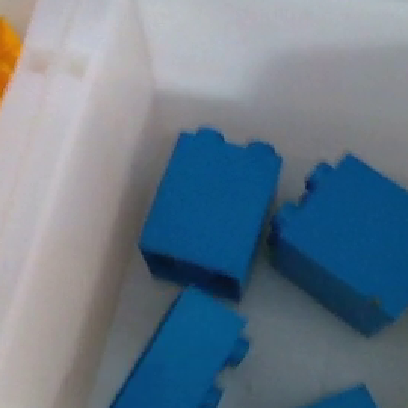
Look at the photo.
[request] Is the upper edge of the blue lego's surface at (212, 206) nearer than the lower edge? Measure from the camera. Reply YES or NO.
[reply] NO
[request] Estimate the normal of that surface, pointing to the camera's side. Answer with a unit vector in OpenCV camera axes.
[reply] (-0.04, -0.37, -0.93)
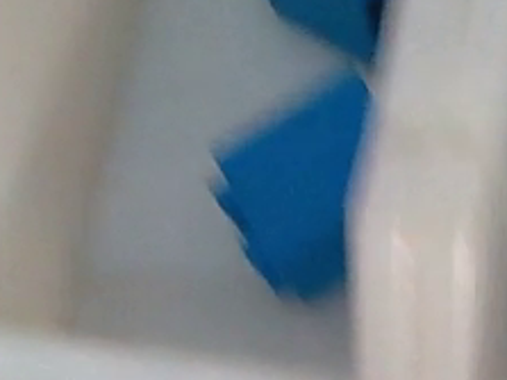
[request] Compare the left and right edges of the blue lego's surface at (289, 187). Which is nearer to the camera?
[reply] The right edge.
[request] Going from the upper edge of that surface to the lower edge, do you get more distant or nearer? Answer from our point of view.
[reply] Nearer.
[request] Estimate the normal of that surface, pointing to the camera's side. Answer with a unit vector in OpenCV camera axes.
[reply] (-0.33, -0.42, -0.84)
